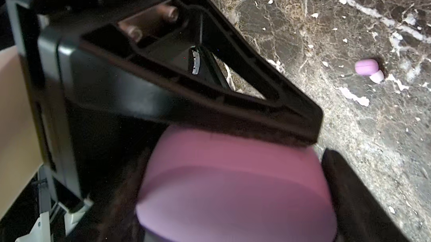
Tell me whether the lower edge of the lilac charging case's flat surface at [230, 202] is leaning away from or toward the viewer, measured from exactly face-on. away
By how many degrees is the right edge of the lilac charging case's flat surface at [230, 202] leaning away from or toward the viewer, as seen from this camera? 4° toward
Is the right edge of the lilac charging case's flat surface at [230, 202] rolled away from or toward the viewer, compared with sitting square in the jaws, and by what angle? 3° toward
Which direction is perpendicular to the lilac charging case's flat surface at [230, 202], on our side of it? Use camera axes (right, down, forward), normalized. [-0.09, 0.55, -0.83]
